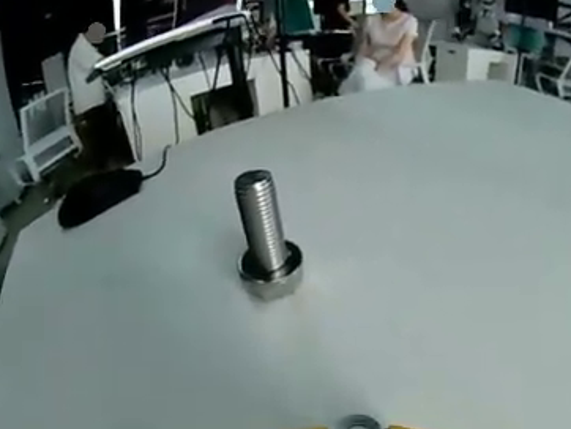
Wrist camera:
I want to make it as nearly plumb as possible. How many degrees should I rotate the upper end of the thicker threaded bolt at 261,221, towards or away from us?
Turn it towards us by 1 deg.
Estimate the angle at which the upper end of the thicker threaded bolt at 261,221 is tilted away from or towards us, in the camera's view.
Towards us by 30 deg.
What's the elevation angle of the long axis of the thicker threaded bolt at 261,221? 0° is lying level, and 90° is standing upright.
87 deg.
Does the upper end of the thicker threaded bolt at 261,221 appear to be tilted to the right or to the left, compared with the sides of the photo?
To the left.
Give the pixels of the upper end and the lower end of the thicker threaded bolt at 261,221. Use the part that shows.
248,171 and 275,271
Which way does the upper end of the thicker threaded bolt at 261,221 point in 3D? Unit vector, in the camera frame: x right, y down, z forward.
(-0.19, -0.85, -0.49)
